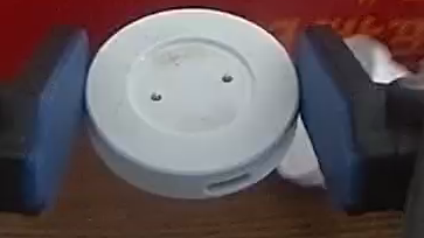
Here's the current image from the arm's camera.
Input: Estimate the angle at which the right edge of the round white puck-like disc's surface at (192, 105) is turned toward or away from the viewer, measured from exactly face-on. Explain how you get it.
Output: Normal (right, down, forward): (0.00, -0.47, -0.89)
Result: Toward by 1°
